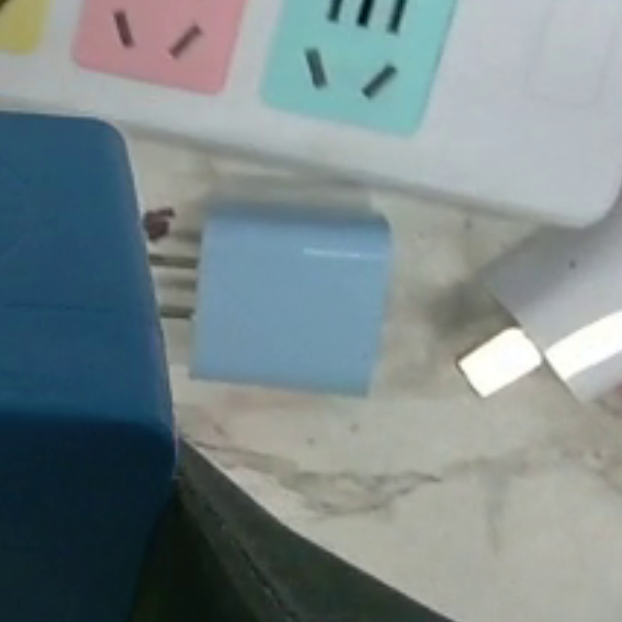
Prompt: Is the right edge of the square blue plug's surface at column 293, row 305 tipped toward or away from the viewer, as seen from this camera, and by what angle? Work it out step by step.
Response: Normal (right, down, forward): [0.07, 0.26, -0.96]
Result: Away from the viewer by 3 degrees.

